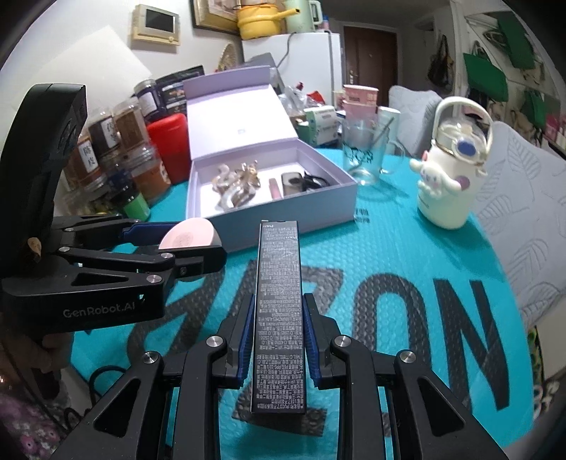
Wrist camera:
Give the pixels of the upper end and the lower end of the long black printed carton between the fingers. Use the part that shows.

[277, 221] and [278, 414]

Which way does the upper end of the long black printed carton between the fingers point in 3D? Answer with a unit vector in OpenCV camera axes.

[-0.02, -0.74, 0.67]

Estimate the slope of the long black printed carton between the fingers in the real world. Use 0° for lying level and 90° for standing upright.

8 degrees

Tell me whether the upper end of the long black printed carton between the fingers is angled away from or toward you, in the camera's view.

Away from me

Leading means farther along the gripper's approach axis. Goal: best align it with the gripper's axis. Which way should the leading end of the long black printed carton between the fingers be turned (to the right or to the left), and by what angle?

0 degrees

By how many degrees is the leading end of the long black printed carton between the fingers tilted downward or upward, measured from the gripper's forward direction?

36 degrees upward

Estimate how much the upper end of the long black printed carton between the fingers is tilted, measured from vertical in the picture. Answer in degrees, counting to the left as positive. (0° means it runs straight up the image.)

0

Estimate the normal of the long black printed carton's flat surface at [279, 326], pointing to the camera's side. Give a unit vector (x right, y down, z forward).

[-0.03, -0.67, -0.74]

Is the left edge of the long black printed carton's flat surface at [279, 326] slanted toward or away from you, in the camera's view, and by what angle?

3 degrees away from me

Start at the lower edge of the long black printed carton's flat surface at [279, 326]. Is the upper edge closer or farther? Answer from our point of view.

Farther

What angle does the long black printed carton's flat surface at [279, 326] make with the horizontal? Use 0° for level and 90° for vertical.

8 degrees

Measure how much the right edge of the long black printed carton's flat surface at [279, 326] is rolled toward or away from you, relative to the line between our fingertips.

3 degrees toward me

